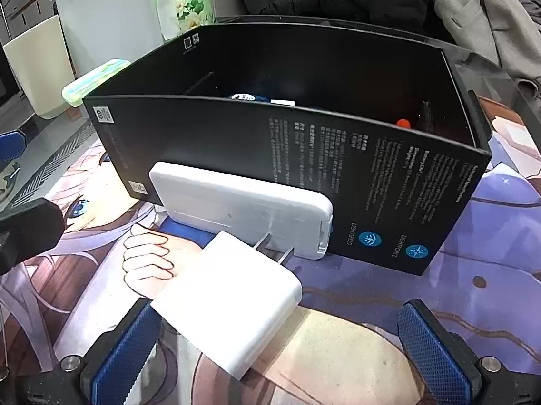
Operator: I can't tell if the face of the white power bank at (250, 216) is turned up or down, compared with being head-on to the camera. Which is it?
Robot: Down.
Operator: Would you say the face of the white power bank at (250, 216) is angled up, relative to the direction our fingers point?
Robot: No.
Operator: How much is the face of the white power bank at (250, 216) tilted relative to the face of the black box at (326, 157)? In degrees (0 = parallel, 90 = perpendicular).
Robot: 1 deg.
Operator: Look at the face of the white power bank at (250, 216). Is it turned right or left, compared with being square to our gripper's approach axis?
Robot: Left.
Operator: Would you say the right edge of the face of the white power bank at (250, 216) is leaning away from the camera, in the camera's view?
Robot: No.
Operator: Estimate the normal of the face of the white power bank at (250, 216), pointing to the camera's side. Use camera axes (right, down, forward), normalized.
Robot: (-0.35, 0.69, -0.63)
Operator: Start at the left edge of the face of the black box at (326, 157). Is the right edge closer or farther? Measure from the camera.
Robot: Closer.
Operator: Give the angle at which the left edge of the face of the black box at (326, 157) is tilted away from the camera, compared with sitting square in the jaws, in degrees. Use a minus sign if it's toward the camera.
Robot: 19
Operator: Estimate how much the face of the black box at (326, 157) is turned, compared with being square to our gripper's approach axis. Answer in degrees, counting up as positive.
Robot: -37
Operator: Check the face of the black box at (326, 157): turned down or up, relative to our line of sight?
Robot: Down.
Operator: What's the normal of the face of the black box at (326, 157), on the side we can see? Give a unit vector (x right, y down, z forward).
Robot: (-0.35, 0.70, -0.62)
